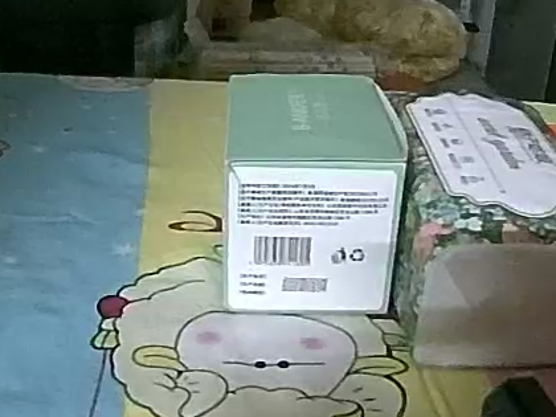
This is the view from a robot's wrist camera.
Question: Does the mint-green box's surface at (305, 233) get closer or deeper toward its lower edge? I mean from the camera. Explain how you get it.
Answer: Normal (right, down, forward): [0.03, 0.47, -0.88]
Result: Deeper.

